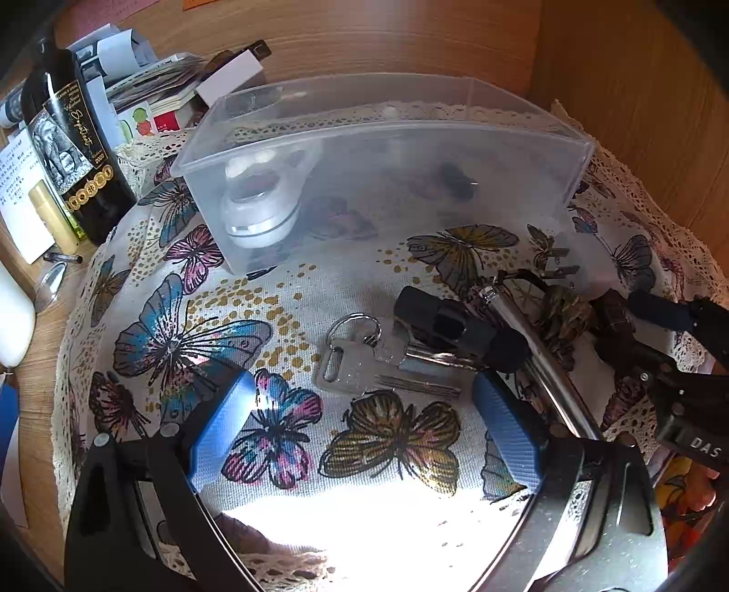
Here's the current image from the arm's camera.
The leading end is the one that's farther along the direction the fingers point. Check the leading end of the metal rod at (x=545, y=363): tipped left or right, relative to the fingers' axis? left
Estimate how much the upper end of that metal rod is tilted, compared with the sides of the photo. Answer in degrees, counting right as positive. -32
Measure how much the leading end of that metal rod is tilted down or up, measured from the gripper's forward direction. up by 38 deg
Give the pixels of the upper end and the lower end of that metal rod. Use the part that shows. (x=489, y=283) and (x=590, y=447)
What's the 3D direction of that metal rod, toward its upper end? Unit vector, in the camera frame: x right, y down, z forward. (-0.37, -0.75, 0.55)
